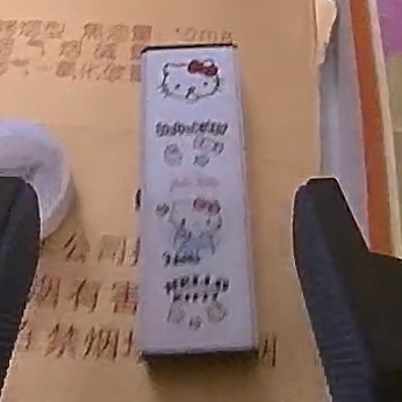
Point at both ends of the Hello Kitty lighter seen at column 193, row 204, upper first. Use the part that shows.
column 189, row 45 and column 196, row 361
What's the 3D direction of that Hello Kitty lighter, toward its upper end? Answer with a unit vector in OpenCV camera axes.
[-0.03, -0.93, 0.38]
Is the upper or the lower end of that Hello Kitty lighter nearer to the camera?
Lower
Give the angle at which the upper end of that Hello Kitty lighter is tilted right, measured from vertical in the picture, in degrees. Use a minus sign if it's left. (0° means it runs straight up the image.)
-1
